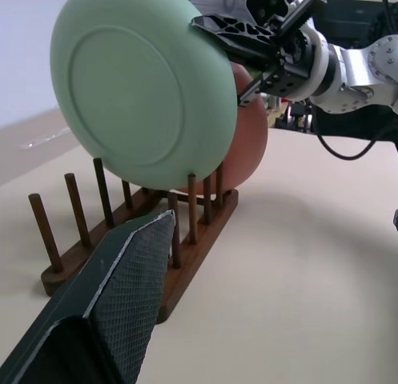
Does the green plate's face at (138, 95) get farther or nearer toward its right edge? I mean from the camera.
nearer
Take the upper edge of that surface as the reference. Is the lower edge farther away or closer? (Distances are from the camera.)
farther away
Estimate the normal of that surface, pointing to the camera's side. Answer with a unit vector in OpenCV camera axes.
(-0.43, 0.46, -0.77)
